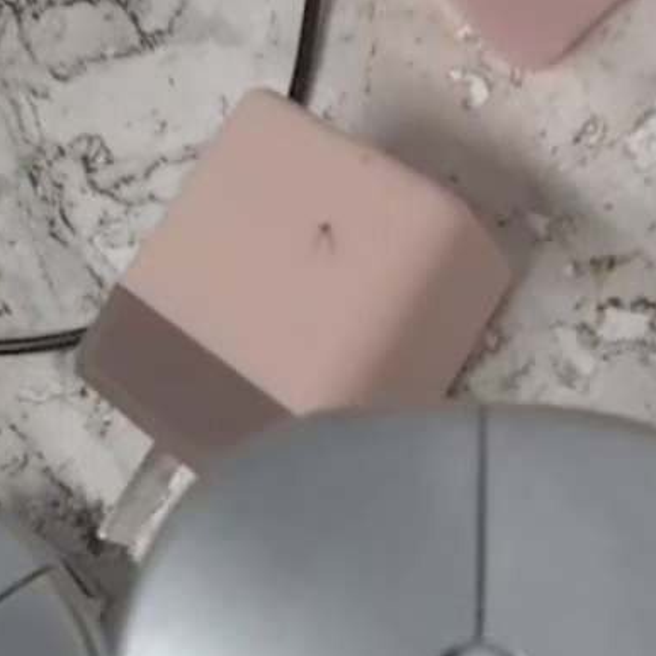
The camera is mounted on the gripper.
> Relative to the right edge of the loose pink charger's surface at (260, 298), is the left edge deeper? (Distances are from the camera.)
Yes.
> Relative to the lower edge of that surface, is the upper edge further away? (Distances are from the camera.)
Yes.
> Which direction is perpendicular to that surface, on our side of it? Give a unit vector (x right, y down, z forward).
(-0.44, -0.31, -0.84)
